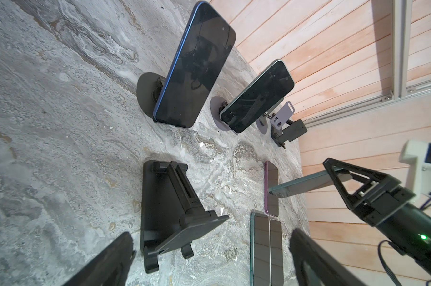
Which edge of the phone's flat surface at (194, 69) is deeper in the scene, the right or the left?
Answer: The right edge
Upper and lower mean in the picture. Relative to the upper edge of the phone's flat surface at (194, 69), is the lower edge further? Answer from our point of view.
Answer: Yes
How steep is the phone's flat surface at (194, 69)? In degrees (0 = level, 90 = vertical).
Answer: 51 degrees
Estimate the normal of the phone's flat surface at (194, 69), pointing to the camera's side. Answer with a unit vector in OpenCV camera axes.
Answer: (0.53, 0.60, -0.60)
